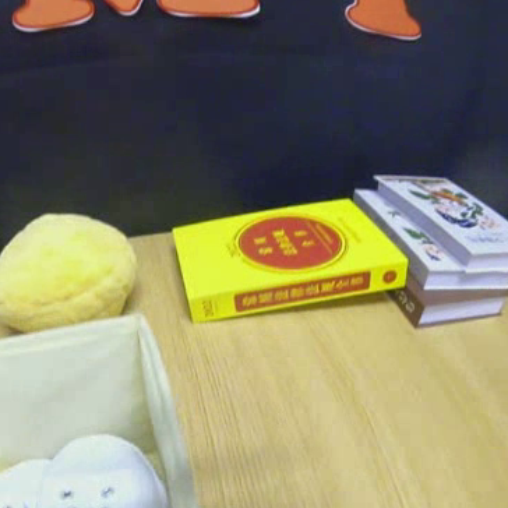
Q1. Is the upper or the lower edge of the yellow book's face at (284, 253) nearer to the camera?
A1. lower

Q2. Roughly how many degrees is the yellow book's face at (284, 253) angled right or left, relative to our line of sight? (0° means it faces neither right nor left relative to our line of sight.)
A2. 5° left

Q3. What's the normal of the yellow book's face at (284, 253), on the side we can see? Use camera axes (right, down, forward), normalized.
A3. x=-0.09, y=-0.83, z=-0.55

